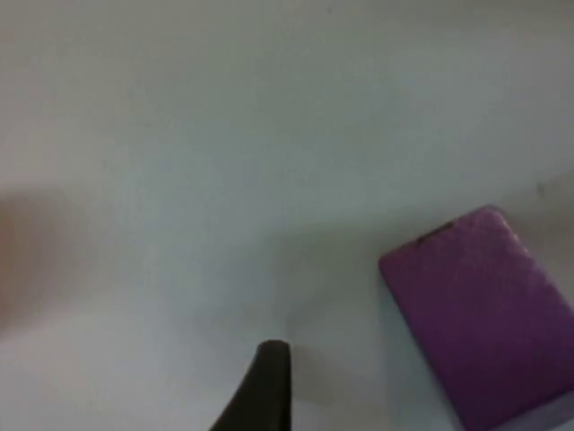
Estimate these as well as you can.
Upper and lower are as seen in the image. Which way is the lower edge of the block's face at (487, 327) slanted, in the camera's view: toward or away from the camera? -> Toward the camera
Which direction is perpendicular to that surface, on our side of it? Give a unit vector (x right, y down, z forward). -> x=-0.30, y=-0.53, z=-0.79
